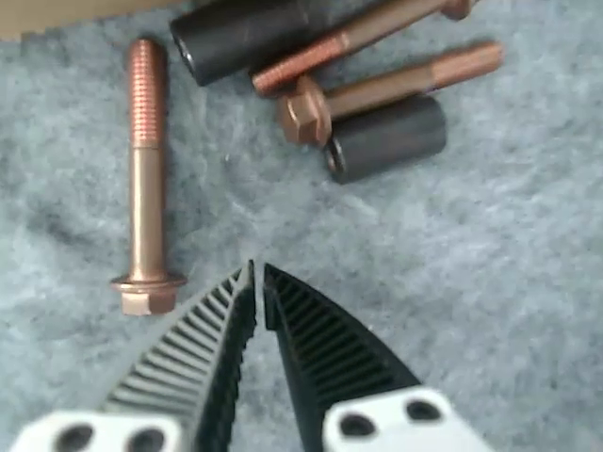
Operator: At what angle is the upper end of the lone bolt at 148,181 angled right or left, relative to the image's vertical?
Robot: 0°.
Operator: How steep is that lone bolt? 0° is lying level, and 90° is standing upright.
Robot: 4°.
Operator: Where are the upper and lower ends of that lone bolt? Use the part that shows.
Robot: 148,38 and 147,314
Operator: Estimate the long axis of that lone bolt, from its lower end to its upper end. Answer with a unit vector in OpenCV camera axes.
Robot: x=0.03, y=-1.00, z=-0.07
